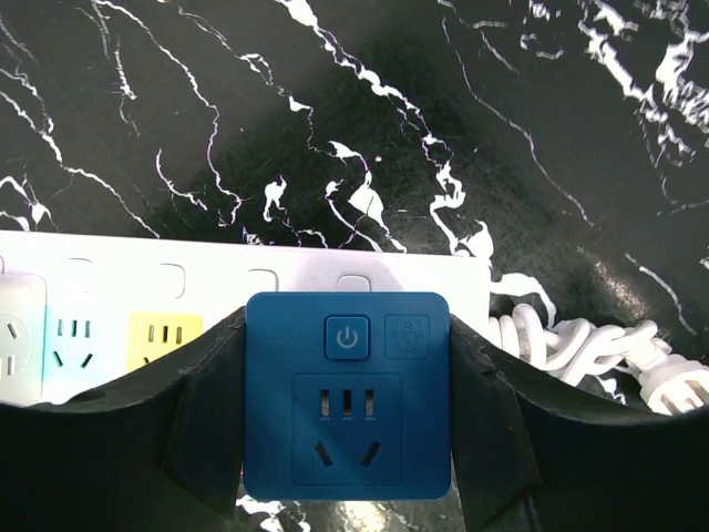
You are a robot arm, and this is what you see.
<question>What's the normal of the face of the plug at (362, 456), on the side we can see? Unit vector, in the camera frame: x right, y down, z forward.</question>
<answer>(0.02, -0.24, -0.97)</answer>
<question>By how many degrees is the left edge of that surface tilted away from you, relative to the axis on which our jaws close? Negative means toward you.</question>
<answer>-1</answer>
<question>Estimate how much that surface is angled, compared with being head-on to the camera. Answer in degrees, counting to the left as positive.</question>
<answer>-2</answer>
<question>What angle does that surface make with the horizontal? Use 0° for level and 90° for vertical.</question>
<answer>12°</answer>
